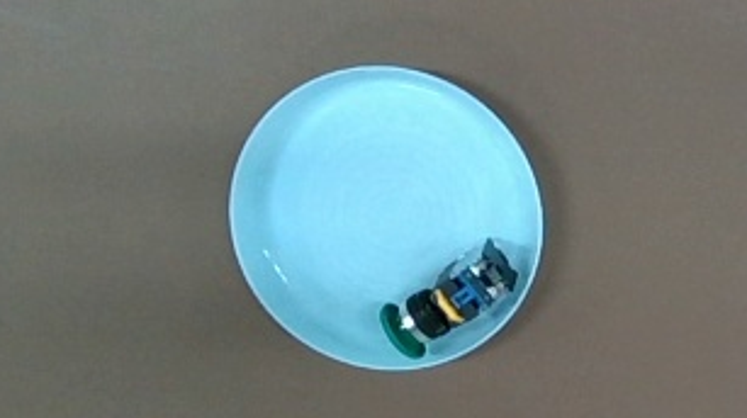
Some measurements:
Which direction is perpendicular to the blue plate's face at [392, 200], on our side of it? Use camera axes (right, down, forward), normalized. x=-0.25, y=0.20, z=-0.95
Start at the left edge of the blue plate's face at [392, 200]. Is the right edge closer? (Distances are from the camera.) Yes
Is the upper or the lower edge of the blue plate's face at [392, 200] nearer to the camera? Upper
